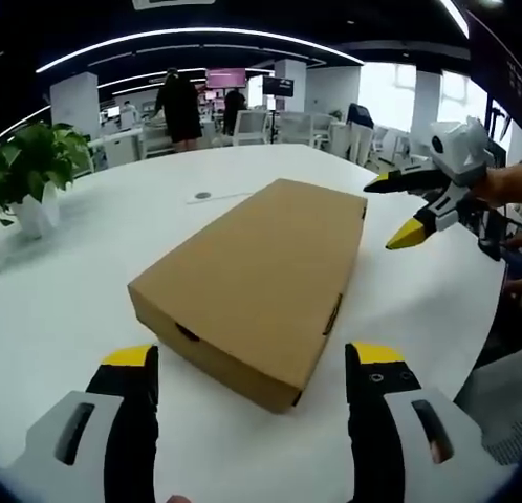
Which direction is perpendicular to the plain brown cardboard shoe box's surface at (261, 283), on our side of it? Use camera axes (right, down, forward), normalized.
x=0.01, y=-0.80, z=-0.61
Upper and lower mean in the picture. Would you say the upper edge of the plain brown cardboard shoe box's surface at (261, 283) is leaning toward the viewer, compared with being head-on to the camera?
No
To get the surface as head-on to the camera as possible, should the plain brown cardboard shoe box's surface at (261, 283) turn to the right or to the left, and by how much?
Turn it left by 1°
